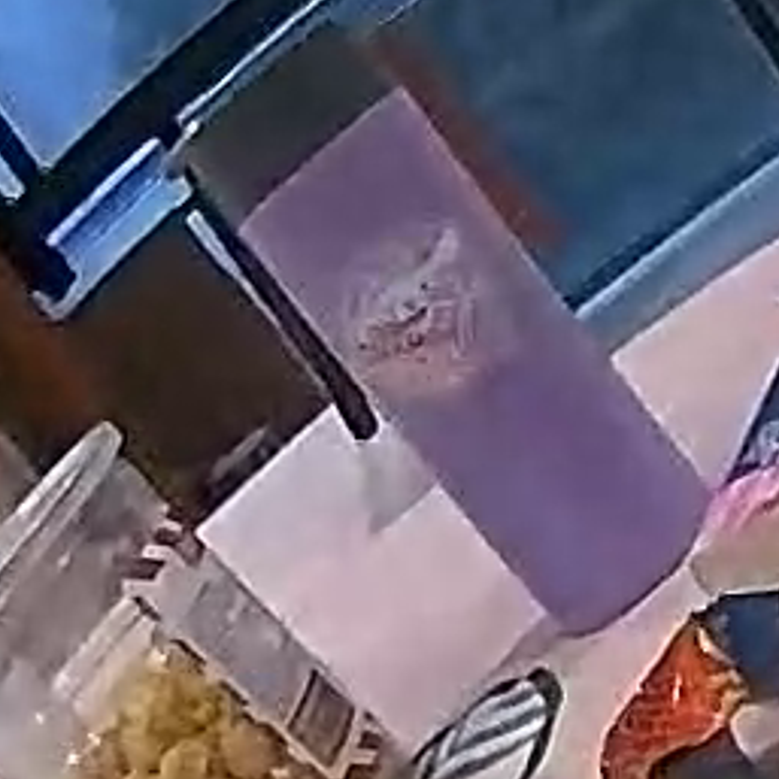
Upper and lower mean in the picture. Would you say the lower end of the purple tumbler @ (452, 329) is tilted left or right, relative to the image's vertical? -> right
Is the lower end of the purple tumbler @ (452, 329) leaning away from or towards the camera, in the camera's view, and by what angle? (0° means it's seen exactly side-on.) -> away from the camera by 5 degrees
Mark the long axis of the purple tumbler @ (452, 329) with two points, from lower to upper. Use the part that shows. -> (656, 586) and (259, 68)
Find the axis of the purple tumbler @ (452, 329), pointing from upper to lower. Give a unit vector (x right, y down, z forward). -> (0.64, 0.76, 0.09)
